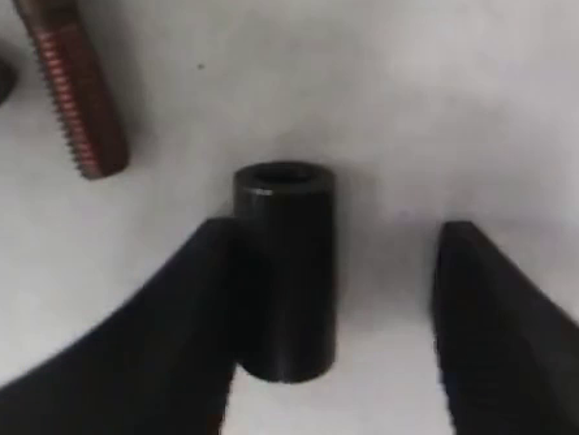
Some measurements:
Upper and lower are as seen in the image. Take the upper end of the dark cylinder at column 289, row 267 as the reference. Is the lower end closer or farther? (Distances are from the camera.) Farther.
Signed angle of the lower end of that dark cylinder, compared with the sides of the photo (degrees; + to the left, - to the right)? -1
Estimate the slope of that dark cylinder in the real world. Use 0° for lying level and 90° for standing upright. 1°.
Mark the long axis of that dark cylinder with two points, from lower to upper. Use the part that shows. column 291, row 382 and column 287, row 161
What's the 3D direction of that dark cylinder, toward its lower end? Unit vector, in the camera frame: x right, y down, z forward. (0.02, 0.94, 0.33)
